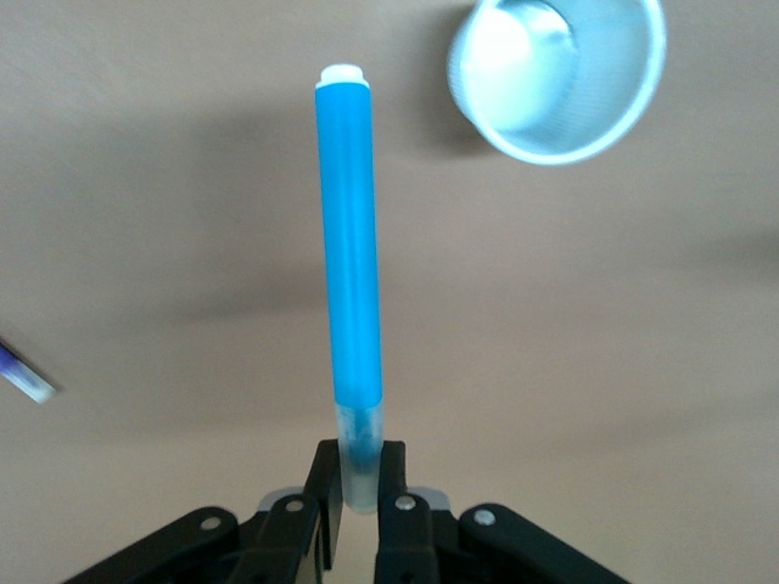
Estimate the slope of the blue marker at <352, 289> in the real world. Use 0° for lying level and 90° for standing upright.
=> 8°
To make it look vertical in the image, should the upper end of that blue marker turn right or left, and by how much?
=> Turn it 3° right
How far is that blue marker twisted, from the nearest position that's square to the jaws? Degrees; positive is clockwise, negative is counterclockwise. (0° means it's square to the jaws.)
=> 0
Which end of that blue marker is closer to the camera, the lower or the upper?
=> Upper
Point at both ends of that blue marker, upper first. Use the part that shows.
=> <342, 65> and <363, 512>
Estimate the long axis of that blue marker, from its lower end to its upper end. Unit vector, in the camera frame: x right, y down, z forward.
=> [-0.02, -0.95, -0.30]
